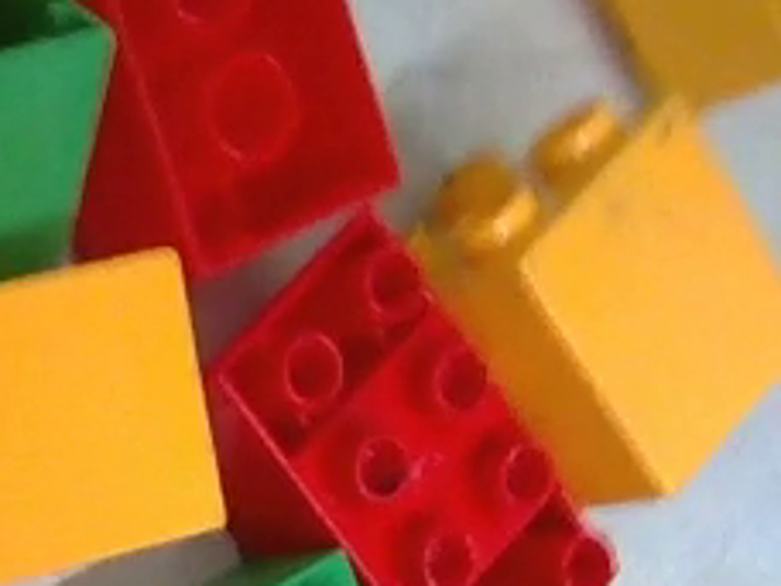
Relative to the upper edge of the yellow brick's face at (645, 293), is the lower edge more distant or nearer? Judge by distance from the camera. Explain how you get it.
Normal (right, down, forward): [0.64, -0.22, -0.73]
Result: nearer
